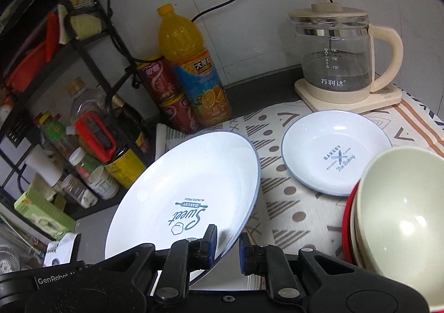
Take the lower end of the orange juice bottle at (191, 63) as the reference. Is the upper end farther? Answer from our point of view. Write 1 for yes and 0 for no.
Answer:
0
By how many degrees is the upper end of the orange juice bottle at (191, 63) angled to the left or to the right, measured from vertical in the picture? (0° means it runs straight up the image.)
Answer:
26 degrees to the left
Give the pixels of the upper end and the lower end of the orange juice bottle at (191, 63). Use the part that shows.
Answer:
(162, 6) and (220, 123)
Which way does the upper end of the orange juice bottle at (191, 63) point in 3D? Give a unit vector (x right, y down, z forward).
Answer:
x=-0.37, y=-0.73, z=-0.58
